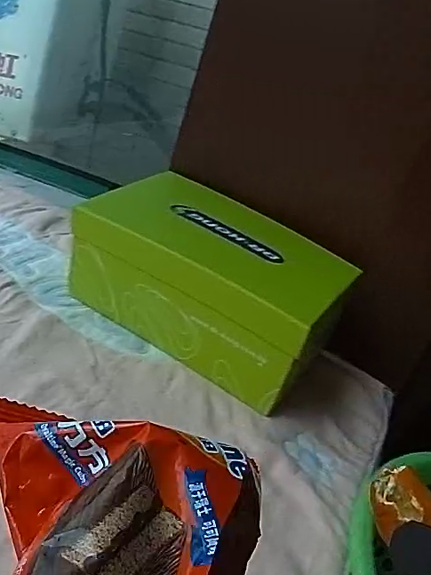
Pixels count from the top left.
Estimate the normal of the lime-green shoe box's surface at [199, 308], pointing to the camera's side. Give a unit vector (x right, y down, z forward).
[-0.49, 0.34, -0.80]
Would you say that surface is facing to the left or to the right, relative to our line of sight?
Left
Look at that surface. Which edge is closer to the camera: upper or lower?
Upper
